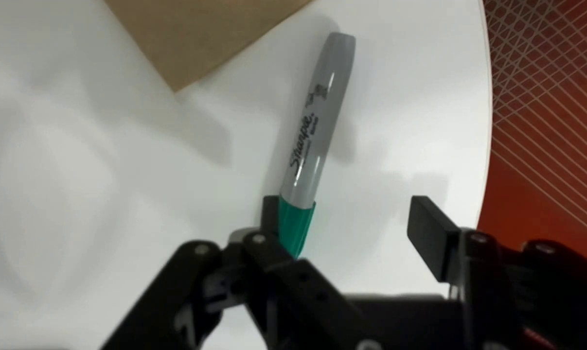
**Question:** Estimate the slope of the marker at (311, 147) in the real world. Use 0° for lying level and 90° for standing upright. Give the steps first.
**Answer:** Ends: upper (342, 33); lower (283, 253)
Axis, lower to upper (right, down, forward): [0.24, -0.93, -0.26]
Up: [0.12, 0.44, -0.89]
Result: 9°

